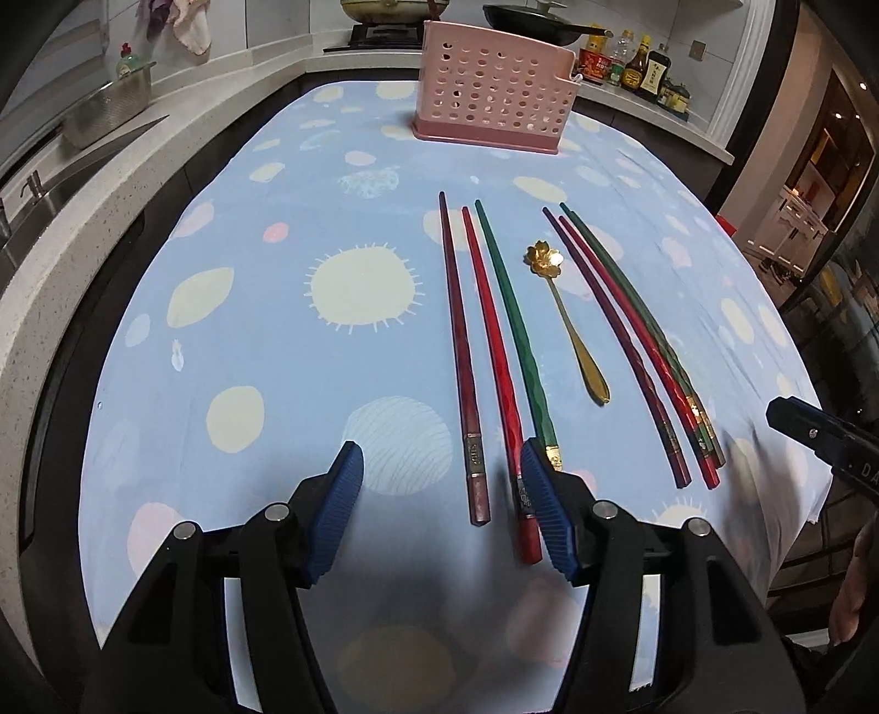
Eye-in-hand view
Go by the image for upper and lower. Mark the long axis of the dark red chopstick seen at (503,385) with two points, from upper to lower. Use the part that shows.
(465,207) and (529,564)
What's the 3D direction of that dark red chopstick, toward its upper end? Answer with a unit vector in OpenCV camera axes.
(-0.07, -0.84, 0.54)
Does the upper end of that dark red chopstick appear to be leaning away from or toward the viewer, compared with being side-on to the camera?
away from the viewer
